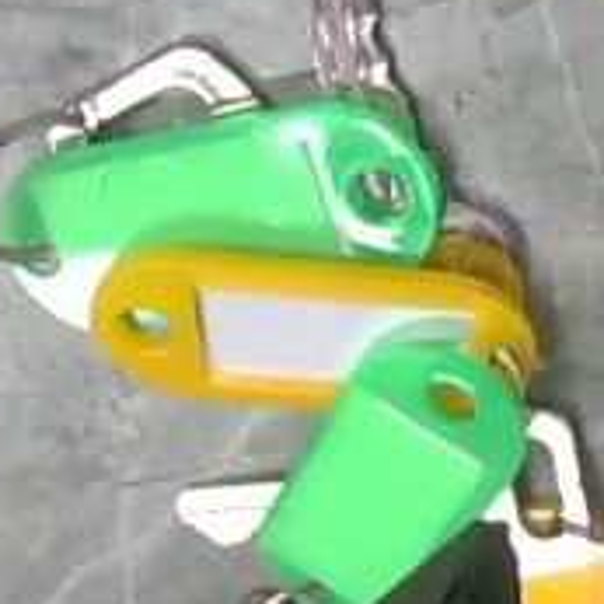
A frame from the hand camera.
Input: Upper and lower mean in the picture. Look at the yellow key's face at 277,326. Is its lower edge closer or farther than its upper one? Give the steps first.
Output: Normal (right, down, forward): x=-0.21, y=0.60, z=-0.77
Result: Farther.
